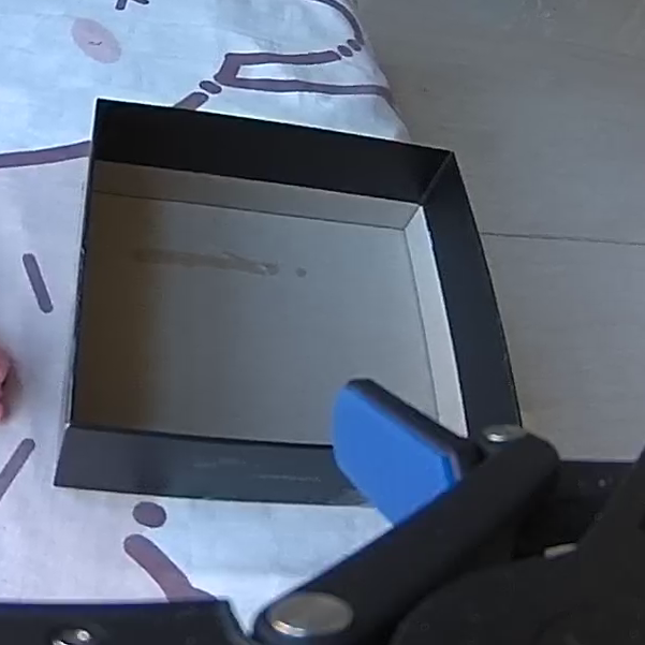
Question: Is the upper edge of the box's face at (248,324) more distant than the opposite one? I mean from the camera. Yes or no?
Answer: Yes.

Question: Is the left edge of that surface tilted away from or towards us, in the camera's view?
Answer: Towards.

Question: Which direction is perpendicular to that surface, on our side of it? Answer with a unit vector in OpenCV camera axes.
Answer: x=0.34, y=-0.50, z=-0.80

